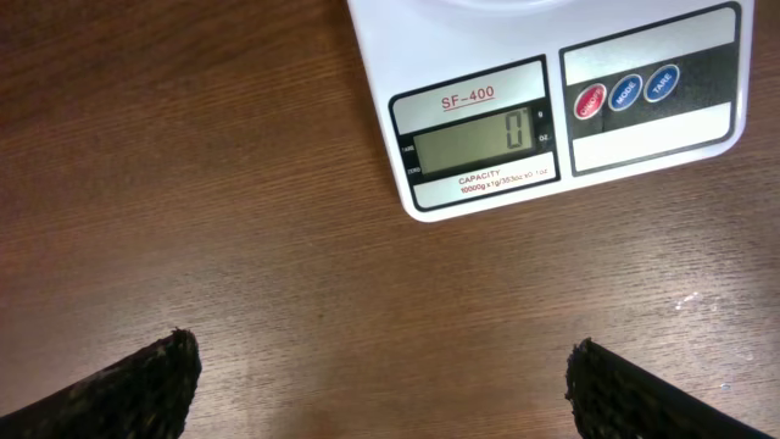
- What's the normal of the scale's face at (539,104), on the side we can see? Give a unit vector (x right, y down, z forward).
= [-0.06, 0.37, -0.93]
